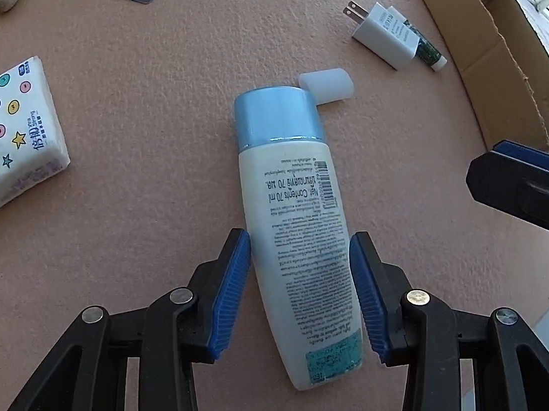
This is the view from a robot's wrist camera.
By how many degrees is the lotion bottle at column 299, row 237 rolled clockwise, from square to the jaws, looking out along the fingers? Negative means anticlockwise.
-13
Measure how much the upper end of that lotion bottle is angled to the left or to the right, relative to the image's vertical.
12 degrees left
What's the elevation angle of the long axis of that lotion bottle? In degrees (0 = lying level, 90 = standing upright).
4 degrees
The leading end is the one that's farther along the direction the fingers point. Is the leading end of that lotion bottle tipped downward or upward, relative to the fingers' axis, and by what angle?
62 degrees up
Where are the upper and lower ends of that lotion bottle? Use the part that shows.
column 269, row 86 and column 332, row 384
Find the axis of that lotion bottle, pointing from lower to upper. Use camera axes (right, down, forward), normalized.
(-0.19, -0.98, 0.07)
